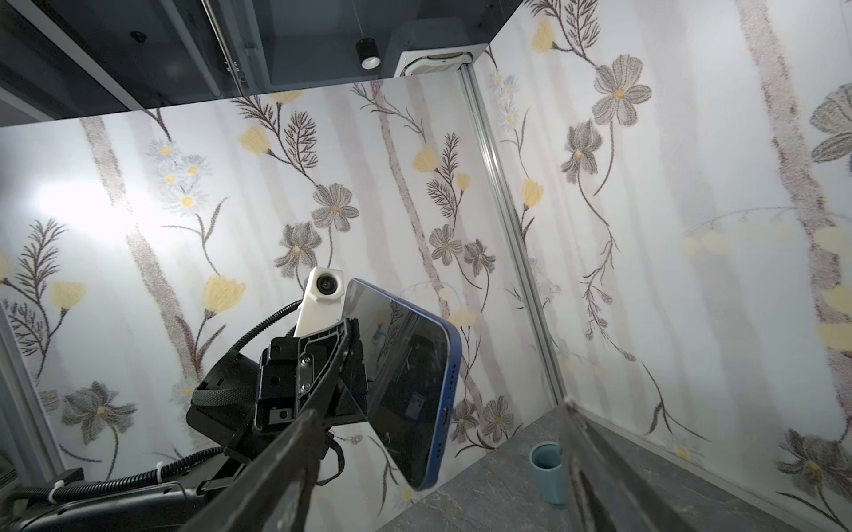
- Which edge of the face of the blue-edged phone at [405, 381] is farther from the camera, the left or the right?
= the left edge
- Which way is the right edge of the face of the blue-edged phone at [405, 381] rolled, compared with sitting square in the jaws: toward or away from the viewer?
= toward the viewer
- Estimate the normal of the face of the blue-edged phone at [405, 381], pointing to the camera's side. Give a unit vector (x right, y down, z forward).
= (-0.86, -0.16, -0.49)
